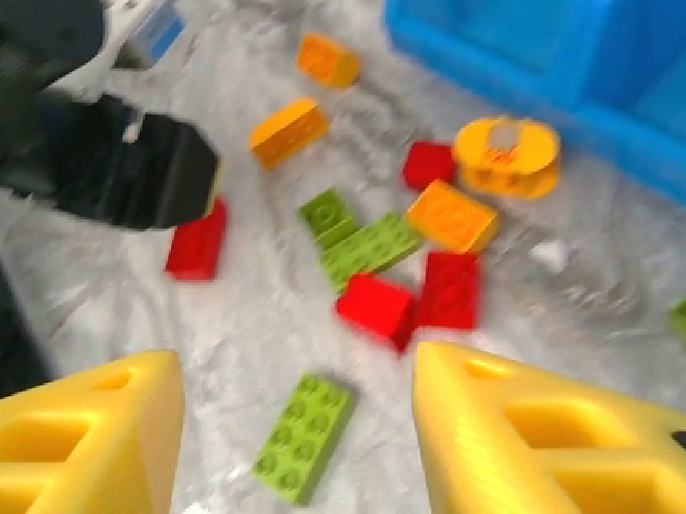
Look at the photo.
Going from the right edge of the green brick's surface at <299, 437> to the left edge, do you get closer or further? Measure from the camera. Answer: further
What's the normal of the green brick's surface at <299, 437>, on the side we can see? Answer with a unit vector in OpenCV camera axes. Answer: x=-0.27, y=-0.42, z=-0.87
